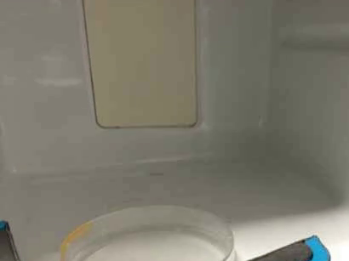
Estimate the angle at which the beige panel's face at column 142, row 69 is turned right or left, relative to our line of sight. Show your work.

Normal (right, down, forward): x=0.21, y=0.23, z=-0.95
Result: 8° right

